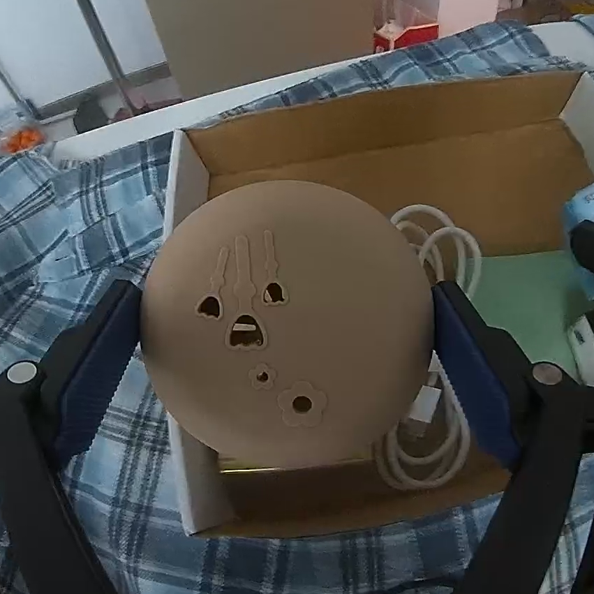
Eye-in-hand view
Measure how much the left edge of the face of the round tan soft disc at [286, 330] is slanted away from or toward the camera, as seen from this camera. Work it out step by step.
Normal (right, down, forward): x=-0.04, y=-0.02, z=-1.00
Result: 3 deg away from the camera
